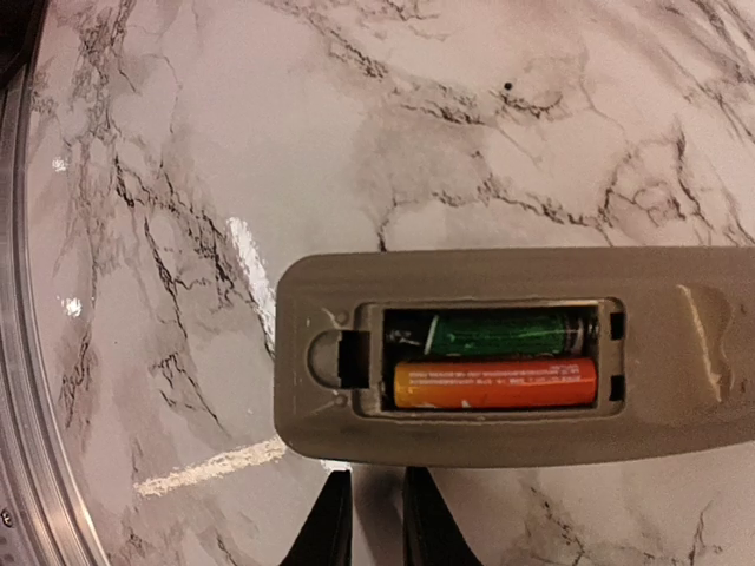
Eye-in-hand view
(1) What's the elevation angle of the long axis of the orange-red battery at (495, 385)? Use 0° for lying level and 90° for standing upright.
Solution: 1°
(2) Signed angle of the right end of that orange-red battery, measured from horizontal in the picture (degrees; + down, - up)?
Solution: -3
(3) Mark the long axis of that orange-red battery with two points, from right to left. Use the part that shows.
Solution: (596, 378) and (394, 388)
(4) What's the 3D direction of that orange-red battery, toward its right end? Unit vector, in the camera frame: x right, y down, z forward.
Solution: (0.98, -0.04, -0.18)
